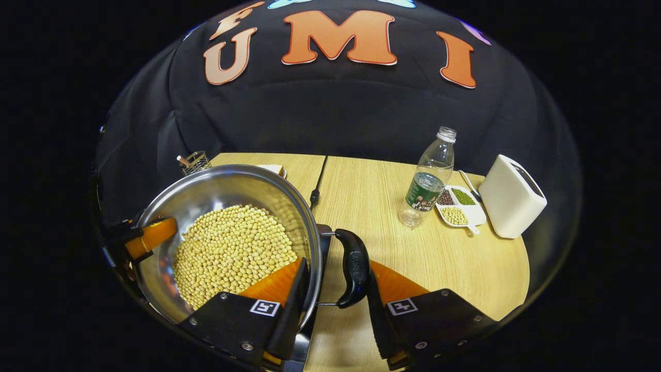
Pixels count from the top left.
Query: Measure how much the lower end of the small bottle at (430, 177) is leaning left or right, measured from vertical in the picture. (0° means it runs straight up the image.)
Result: left by 24 degrees
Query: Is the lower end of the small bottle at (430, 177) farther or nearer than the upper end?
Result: farther
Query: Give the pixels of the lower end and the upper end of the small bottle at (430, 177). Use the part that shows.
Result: (404, 225) and (449, 128)
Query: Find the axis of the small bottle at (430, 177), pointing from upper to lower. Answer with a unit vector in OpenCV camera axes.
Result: (-0.08, 0.83, 0.55)
